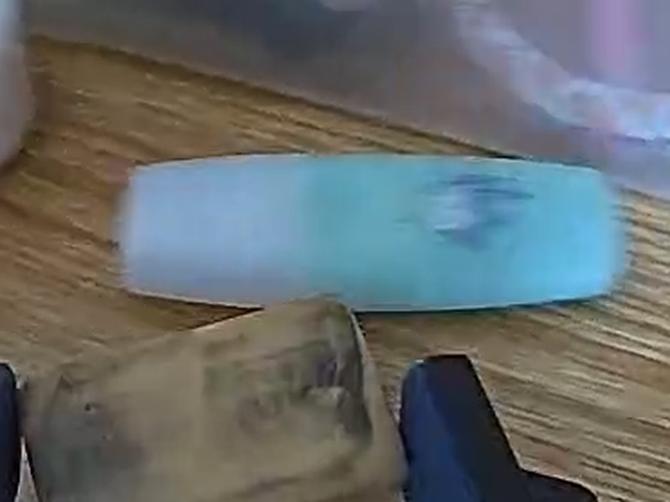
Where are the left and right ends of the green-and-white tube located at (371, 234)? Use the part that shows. (114, 232) and (627, 233)
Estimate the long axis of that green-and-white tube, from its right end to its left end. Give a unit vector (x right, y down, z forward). (-1.00, -0.01, -0.02)
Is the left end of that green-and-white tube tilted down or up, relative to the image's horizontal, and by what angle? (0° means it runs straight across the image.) 0°
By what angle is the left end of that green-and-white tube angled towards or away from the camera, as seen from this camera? towards by 3°
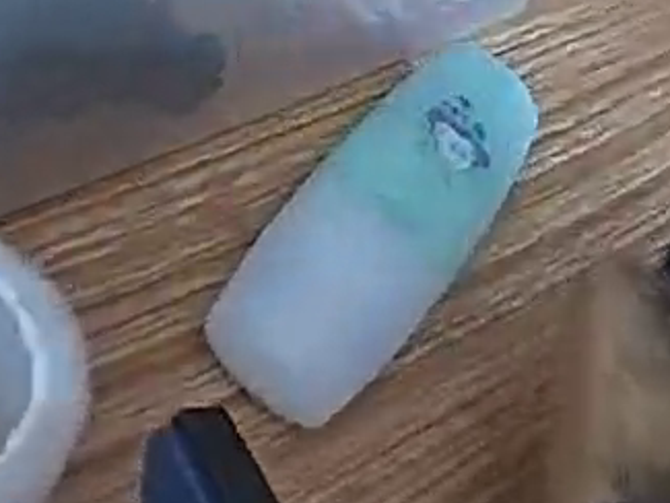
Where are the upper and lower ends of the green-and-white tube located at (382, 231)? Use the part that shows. (499, 57) and (257, 400)
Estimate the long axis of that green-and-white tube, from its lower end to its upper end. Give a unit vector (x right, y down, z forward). (0.47, -0.61, 0.64)
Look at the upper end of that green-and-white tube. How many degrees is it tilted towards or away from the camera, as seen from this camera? away by 43°
